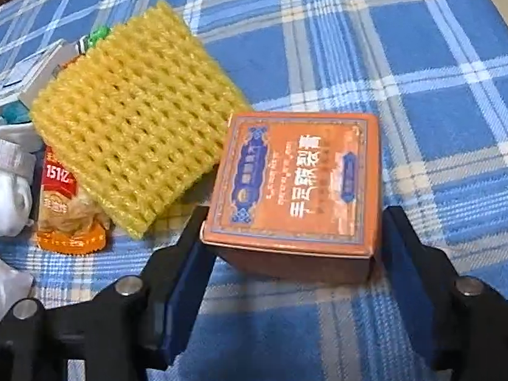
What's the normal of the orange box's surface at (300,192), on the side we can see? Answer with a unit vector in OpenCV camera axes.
x=-0.24, y=-0.34, z=-0.91
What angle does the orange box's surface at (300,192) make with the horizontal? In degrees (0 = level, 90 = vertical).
5°.
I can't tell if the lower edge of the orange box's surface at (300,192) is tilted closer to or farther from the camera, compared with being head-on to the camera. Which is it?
Closer.
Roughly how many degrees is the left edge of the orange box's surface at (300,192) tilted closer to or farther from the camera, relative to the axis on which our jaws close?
Farther by 8°.
